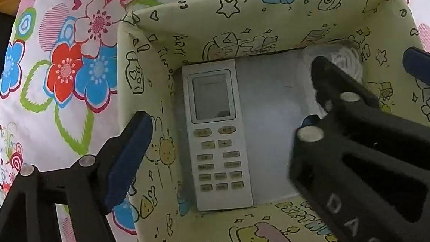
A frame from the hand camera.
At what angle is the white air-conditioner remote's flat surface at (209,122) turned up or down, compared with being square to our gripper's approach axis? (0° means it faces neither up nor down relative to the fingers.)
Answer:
up by 34 deg
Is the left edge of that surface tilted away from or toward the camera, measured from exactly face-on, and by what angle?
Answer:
away from the camera by 6 deg
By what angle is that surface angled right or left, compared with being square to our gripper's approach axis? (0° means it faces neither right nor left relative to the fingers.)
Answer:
left by 4 deg
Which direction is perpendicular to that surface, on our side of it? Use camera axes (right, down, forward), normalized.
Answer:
x=-0.09, y=-0.03, z=-1.00
